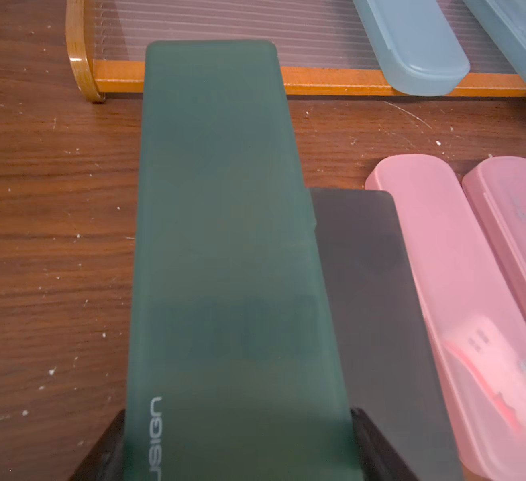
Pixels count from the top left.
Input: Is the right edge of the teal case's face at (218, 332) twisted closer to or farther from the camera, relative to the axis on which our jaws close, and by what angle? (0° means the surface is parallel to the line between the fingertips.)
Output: 4 deg farther from the camera
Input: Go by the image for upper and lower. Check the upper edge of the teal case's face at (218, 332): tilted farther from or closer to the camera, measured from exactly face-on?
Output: farther from the camera
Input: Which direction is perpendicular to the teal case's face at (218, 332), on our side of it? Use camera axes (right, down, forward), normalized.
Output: (0.10, -0.47, -0.88)
